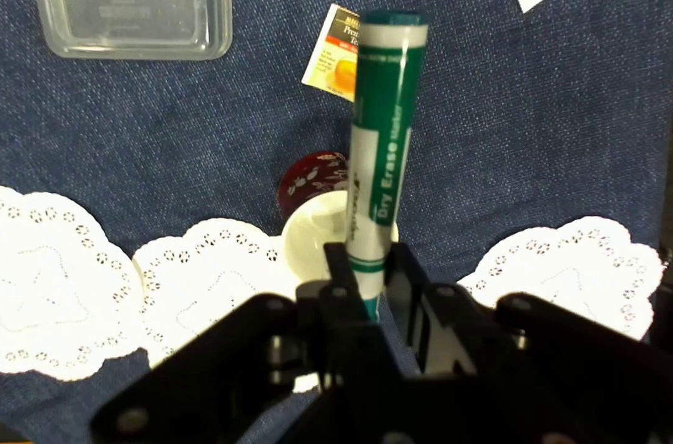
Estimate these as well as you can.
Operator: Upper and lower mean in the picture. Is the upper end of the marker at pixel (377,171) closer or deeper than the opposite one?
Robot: Closer
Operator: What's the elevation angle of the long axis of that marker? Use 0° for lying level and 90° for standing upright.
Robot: 8°
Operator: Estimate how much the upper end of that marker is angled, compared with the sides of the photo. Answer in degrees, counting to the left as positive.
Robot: -6
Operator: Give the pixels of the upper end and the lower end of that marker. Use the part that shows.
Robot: (395,11) and (361,317)
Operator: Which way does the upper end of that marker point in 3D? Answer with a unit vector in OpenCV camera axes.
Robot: [0.04, -0.80, -0.60]
